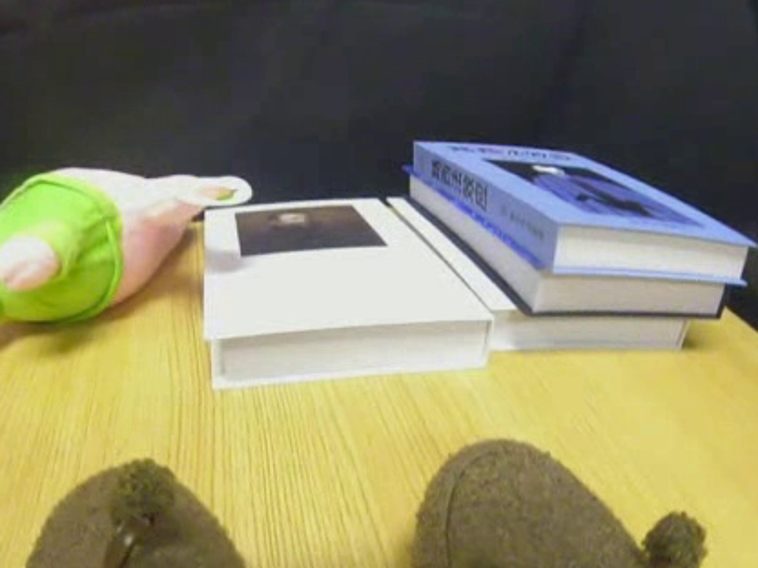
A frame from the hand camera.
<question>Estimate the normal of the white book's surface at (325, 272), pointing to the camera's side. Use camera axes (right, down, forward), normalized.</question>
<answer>x=0.02, y=-0.90, z=-0.43</answer>
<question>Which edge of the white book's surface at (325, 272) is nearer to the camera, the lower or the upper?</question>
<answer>the lower edge</answer>
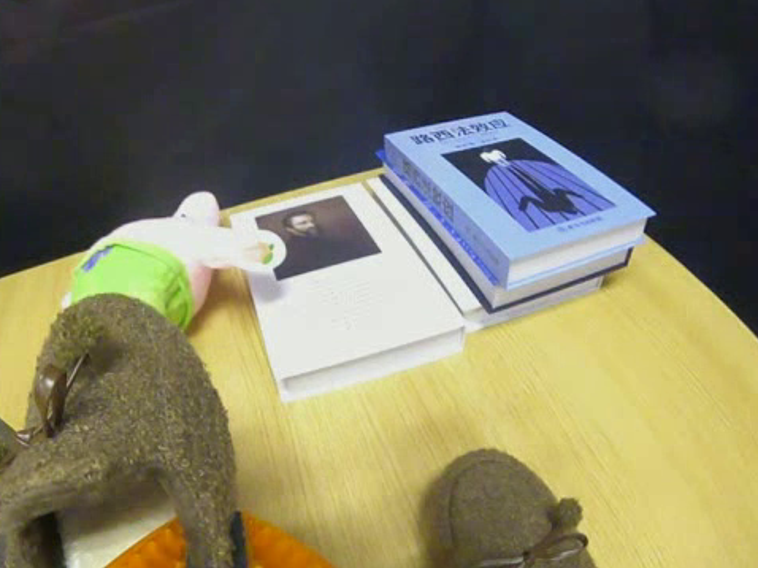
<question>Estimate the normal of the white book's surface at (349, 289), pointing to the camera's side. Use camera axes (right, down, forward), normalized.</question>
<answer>x=-0.05, y=-0.73, z=-0.69</answer>
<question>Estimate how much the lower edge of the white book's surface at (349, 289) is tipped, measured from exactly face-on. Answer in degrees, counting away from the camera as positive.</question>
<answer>-46</answer>
